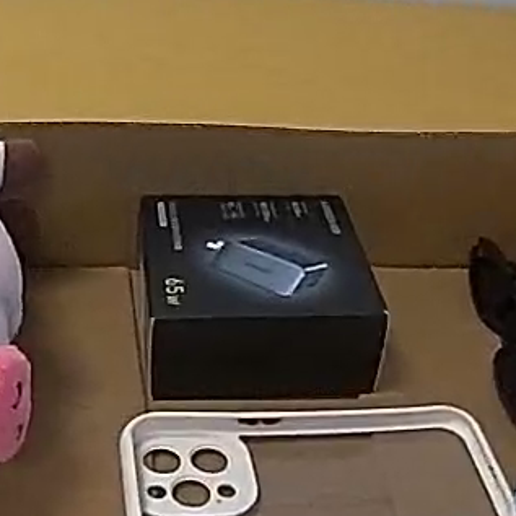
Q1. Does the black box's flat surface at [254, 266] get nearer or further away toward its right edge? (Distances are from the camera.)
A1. Further away

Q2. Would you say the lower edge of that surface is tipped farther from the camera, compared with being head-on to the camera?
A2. No

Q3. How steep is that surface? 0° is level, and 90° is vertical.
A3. 3°

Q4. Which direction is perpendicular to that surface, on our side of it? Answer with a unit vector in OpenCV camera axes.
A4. (0.10, -0.82, -0.56)

